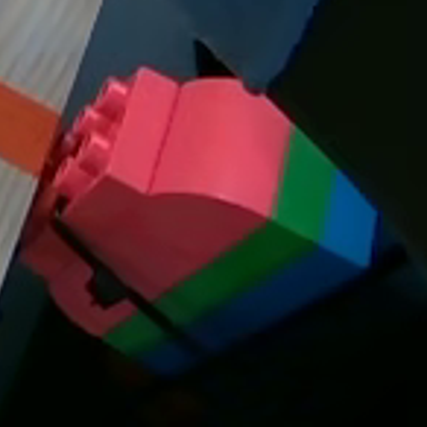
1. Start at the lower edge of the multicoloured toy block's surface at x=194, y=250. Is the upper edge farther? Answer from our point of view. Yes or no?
No
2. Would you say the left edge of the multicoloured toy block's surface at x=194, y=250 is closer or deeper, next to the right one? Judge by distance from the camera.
Deeper
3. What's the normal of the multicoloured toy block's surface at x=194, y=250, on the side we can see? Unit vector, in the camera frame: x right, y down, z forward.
x=-0.22, y=0.77, z=-0.60
